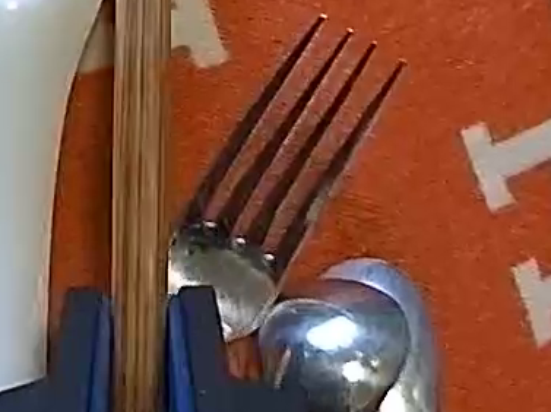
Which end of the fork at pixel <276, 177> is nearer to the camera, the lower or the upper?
The lower end.
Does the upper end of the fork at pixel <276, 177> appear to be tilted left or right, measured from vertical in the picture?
Right.
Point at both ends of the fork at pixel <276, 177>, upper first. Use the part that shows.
<352, 29> and <196, 324>
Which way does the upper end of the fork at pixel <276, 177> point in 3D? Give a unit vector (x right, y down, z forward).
x=0.44, y=-0.83, z=0.34
